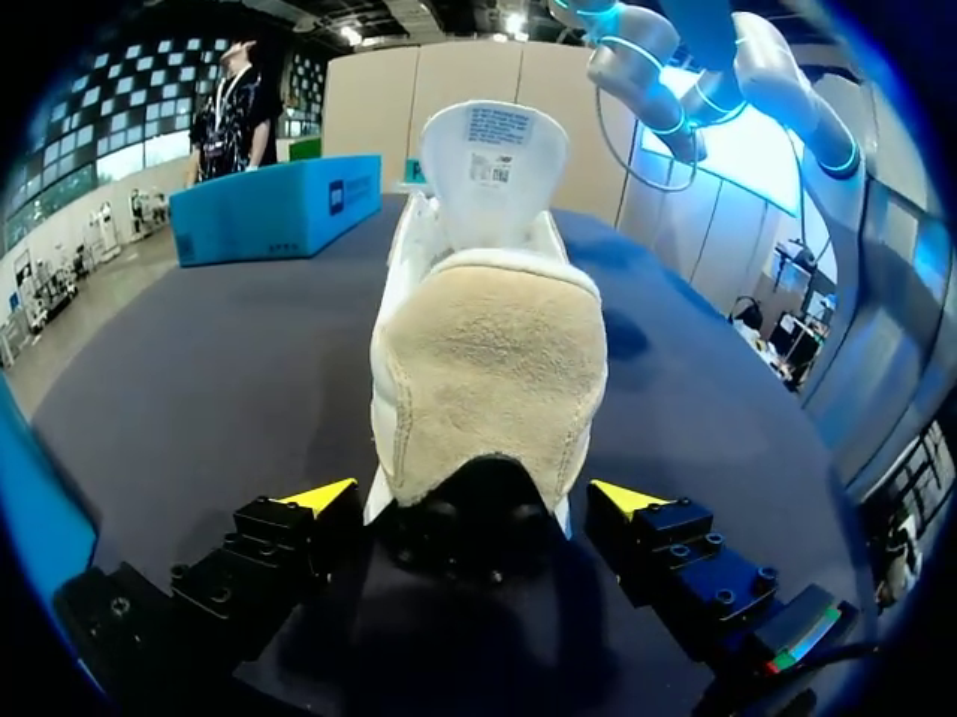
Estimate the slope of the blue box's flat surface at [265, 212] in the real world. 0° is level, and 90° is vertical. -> 89 degrees.
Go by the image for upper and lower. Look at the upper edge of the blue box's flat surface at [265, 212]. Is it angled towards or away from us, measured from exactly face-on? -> Towards us.
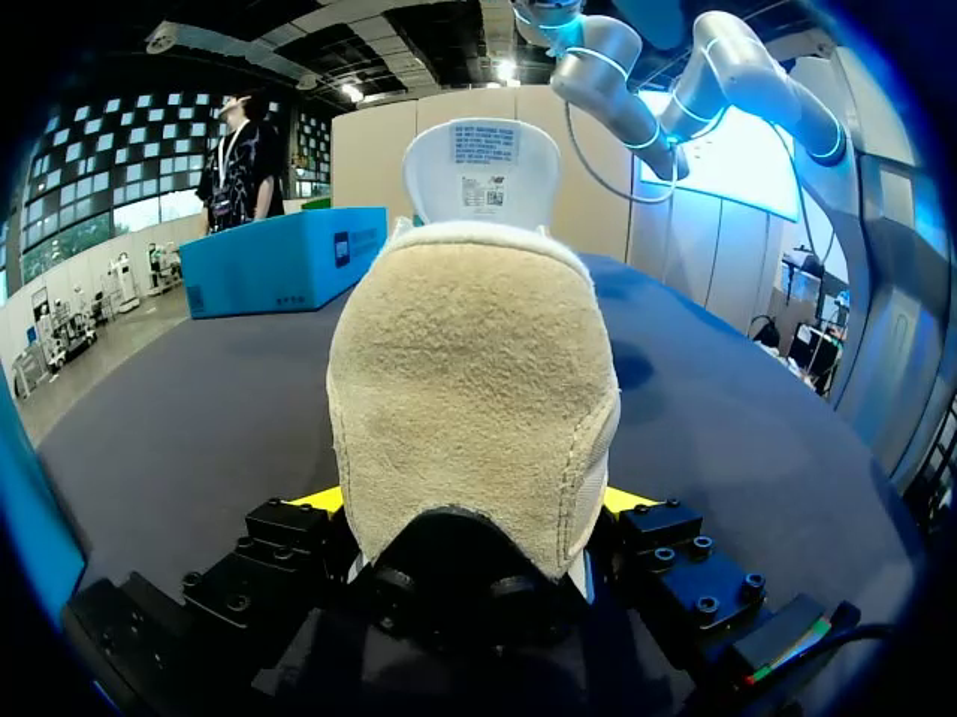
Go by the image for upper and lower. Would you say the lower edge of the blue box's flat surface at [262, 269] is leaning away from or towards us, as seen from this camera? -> Away from us.
